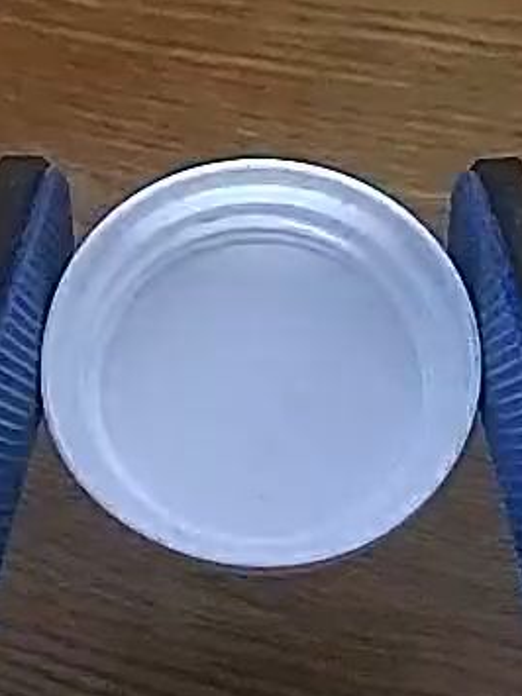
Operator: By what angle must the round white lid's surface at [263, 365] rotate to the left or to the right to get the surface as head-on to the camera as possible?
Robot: Turn it to the right by 1 degree
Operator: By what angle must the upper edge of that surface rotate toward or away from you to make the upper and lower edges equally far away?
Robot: Turn it toward me by 13 degrees
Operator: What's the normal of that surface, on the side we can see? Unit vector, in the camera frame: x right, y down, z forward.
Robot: [-0.02, -0.25, -0.97]
